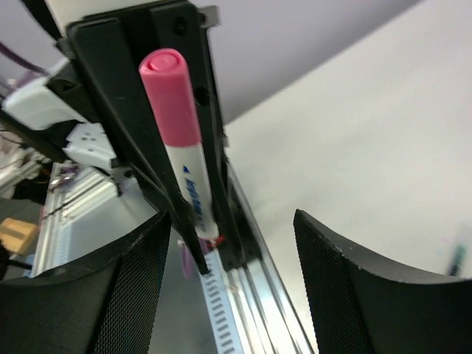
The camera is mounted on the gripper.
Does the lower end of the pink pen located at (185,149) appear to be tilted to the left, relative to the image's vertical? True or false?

false

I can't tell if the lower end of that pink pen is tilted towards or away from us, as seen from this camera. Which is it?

away

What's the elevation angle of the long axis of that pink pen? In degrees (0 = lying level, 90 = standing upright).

67 degrees

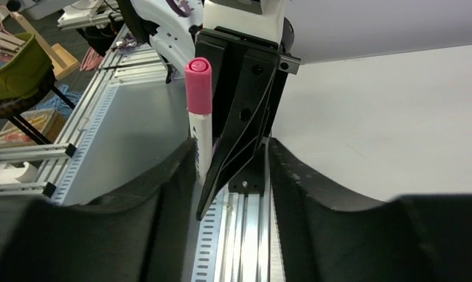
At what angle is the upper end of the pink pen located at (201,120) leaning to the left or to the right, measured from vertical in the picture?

4 degrees left

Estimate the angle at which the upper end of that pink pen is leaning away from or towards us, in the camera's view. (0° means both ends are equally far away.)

55 degrees towards

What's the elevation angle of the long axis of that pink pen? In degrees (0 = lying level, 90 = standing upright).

74 degrees

